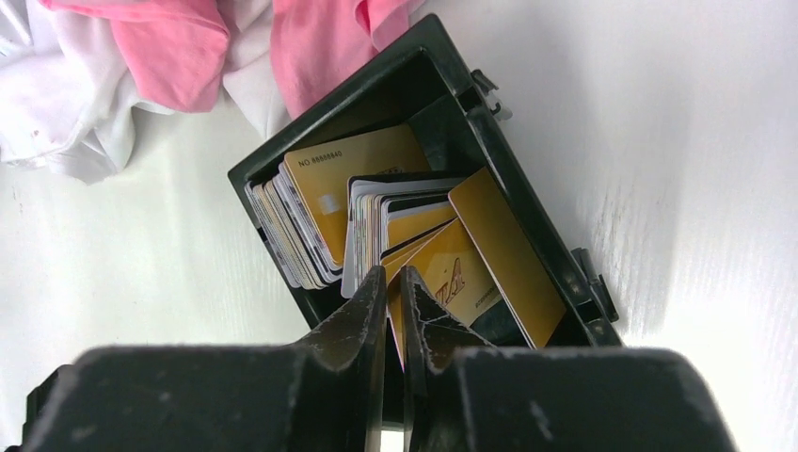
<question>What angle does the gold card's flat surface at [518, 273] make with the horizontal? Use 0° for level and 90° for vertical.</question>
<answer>62°</answer>
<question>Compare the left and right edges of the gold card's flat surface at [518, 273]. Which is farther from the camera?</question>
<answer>right</answer>
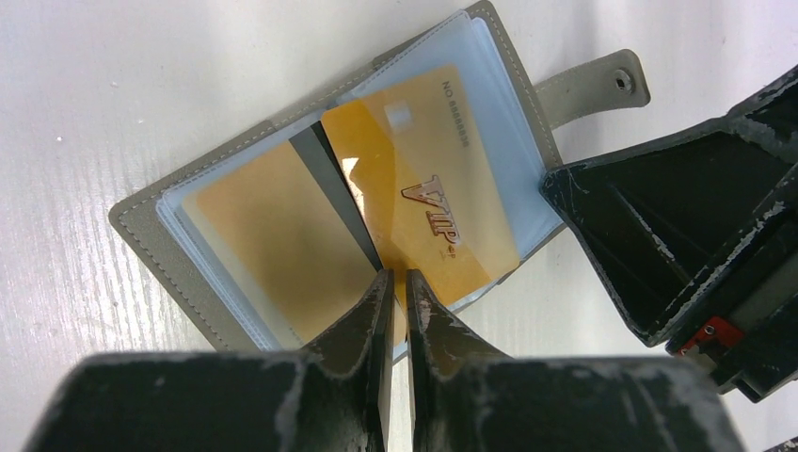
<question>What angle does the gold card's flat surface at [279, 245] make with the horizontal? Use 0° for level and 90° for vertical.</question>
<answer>3°</answer>
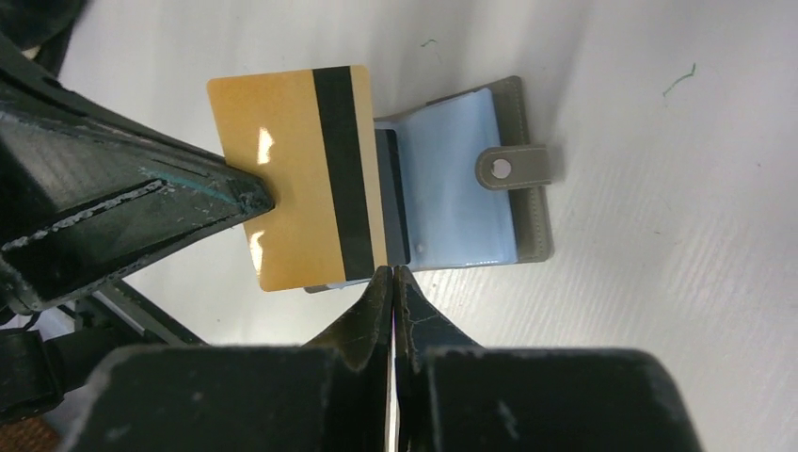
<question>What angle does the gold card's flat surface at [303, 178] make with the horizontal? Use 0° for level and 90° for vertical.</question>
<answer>41°</answer>
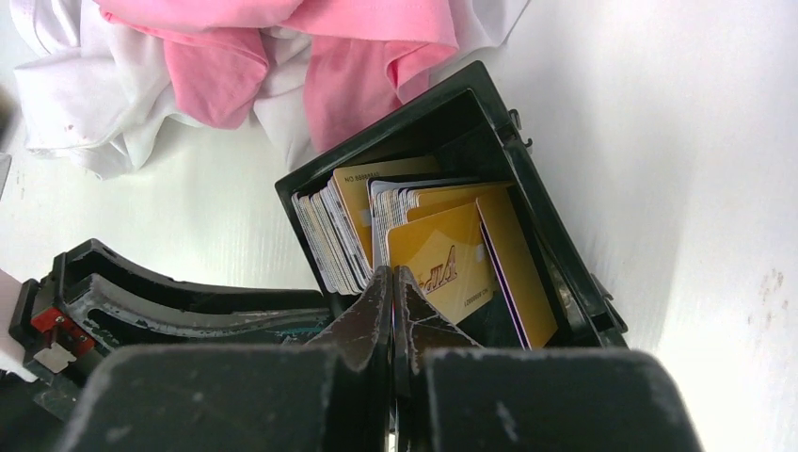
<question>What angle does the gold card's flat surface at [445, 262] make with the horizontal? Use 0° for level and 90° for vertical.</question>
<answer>61°</answer>
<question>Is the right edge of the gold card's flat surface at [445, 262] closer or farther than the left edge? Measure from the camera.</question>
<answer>farther</answer>
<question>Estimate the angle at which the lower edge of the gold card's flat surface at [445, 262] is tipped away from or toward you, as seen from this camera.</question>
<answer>toward by 3°</answer>
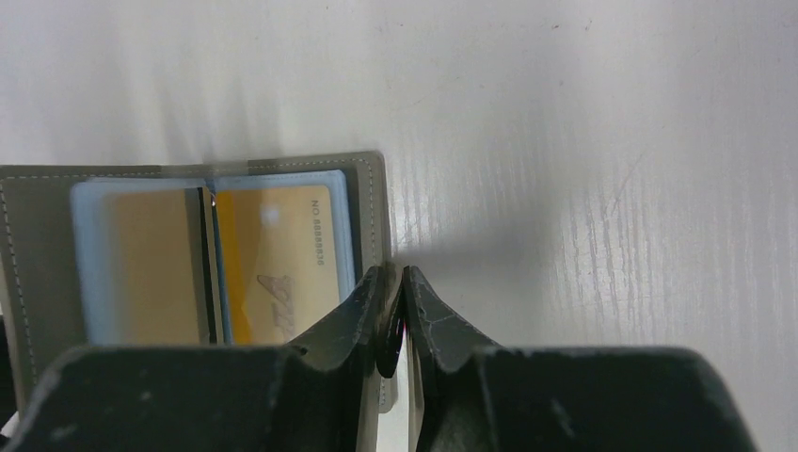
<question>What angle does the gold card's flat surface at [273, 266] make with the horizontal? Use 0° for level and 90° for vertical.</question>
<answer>2°</answer>
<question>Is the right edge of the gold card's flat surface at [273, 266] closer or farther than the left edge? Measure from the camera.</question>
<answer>closer</answer>
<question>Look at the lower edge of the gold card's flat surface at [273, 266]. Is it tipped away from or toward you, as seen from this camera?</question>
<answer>away</answer>
